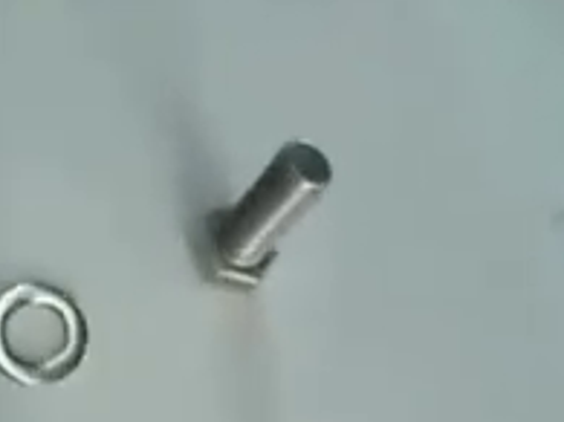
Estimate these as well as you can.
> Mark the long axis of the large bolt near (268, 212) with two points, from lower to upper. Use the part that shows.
(218, 276) and (315, 147)
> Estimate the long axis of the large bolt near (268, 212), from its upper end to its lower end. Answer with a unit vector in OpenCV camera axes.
x=-0.44, y=0.53, z=0.72
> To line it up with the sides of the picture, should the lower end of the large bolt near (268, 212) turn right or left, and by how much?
turn it right by 37 deg
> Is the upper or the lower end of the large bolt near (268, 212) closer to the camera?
upper
